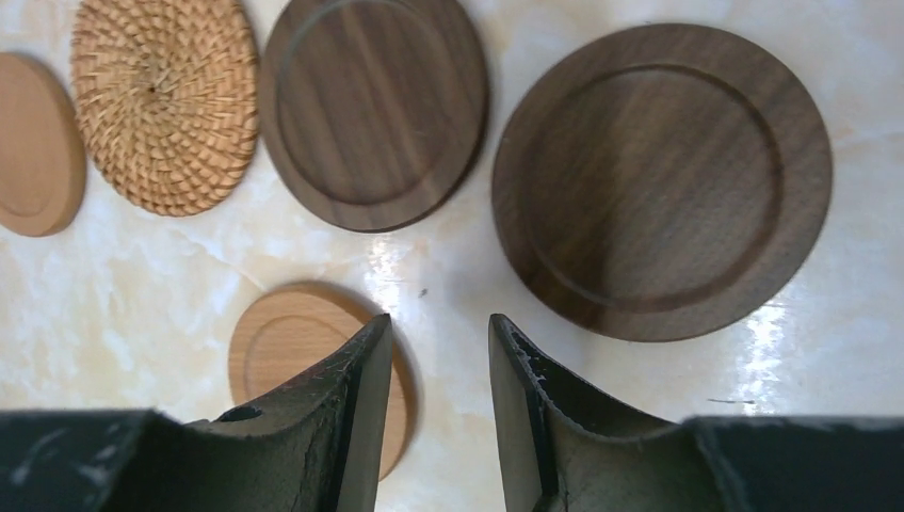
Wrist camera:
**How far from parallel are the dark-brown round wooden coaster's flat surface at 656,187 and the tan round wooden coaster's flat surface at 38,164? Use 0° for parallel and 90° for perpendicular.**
1 degree.

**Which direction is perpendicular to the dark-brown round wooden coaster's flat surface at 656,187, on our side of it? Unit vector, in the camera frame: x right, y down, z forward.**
(-0.35, 0.17, -0.92)

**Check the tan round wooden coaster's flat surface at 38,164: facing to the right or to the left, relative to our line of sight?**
Left.

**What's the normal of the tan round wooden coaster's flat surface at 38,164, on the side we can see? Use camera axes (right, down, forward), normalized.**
(-0.36, 0.17, -0.92)

